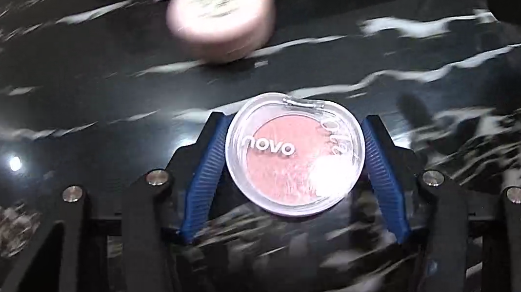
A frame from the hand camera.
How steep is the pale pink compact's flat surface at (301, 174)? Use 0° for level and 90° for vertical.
1°.
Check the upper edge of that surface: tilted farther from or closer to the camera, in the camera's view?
Farther.
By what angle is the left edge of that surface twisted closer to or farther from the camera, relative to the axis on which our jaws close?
2° farther.
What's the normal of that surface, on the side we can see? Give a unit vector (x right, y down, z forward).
[-0.11, -0.30, -0.95]
